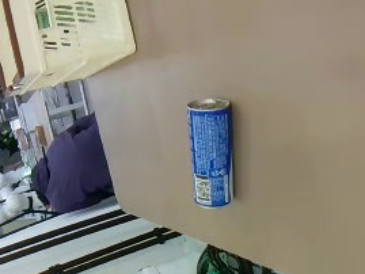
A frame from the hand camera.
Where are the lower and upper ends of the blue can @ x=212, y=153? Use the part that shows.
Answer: x=213, y=208 and x=210, y=99
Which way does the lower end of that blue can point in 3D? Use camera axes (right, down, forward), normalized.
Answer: x=0.05, y=0.95, z=0.31
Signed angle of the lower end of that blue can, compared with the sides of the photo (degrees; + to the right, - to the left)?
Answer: 2
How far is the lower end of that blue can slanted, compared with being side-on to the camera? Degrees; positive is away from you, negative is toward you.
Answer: 21
